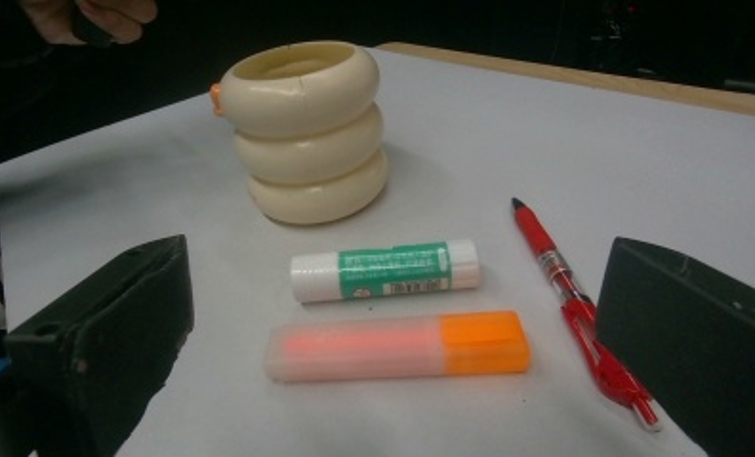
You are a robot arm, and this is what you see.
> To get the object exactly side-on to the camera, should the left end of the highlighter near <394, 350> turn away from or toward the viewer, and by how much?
Turn it toward the viewer by 3 deg.
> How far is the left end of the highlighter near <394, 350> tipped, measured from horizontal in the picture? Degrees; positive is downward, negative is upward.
3
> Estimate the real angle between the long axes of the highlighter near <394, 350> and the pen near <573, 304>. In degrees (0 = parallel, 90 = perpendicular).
88 deg.
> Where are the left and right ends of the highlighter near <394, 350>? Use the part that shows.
<265, 357> and <528, 342>
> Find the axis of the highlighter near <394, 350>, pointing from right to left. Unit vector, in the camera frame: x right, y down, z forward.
x=-0.99, y=0.09, z=0.06
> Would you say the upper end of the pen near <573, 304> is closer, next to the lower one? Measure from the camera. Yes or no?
No.
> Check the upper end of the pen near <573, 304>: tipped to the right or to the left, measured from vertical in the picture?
Left.
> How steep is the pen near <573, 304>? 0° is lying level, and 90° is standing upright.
1 deg.
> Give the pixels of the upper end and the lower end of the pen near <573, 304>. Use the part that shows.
<516, 197> and <643, 433>
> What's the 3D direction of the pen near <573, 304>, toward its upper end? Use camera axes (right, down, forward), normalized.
x=-0.04, y=-0.62, z=0.79
